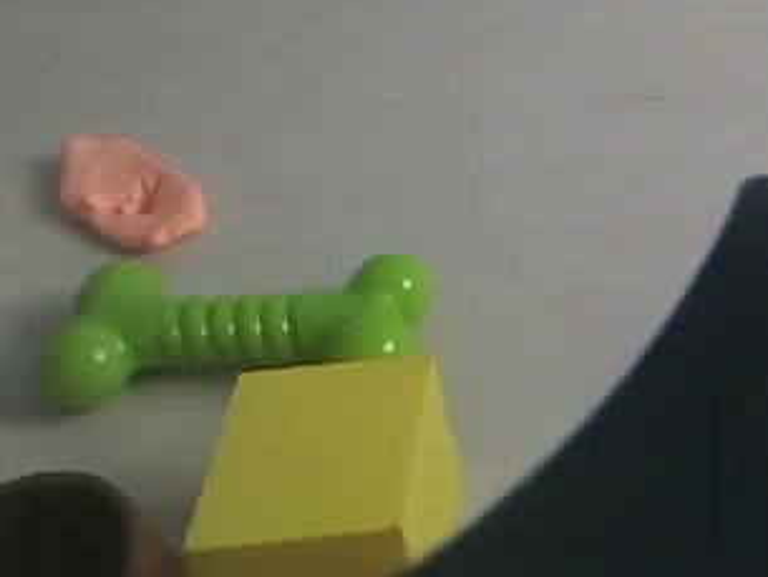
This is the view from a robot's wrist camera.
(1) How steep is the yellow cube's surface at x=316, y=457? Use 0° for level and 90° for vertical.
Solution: 1°
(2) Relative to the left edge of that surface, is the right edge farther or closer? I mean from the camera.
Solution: Closer
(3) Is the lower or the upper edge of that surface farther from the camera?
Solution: The upper edge
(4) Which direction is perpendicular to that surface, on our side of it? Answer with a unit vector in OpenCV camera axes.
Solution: (-0.20, -0.69, -0.69)
